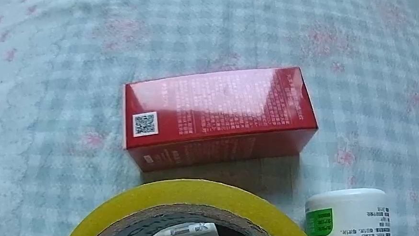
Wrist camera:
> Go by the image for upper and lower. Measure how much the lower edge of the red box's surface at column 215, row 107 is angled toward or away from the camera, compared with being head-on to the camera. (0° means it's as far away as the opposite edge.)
toward by 29 deg
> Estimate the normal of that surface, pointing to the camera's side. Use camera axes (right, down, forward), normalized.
x=0.00, y=-0.46, z=-0.89
